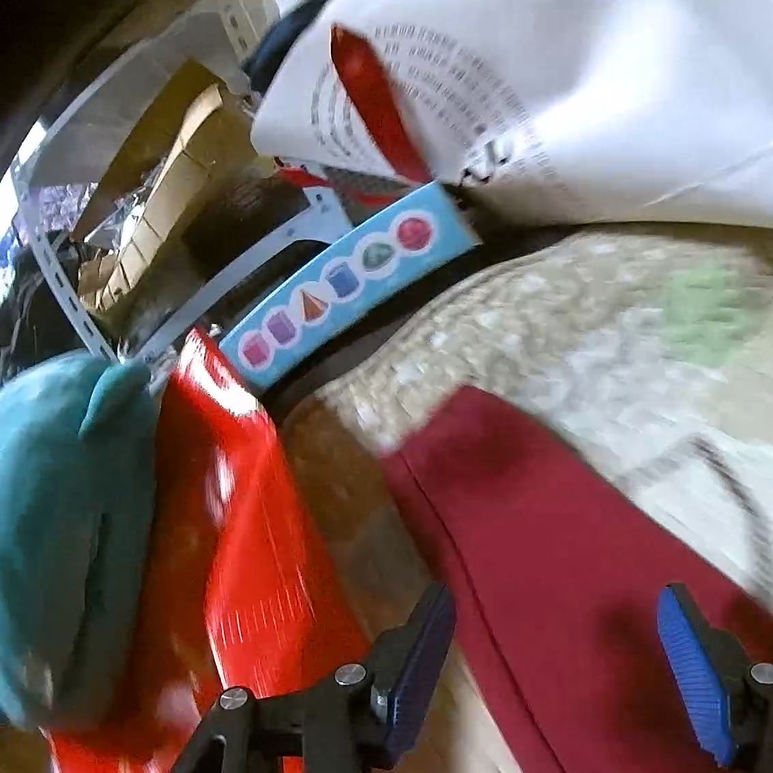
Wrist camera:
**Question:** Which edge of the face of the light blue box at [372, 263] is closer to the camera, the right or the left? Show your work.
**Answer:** Normal (right, down, forward): (-0.14, 0.32, -0.94)
Result: Right

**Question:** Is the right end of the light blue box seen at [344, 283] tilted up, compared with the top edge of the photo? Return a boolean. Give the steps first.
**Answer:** Ends: right [460, 208]; left [239, 373]
Result: True

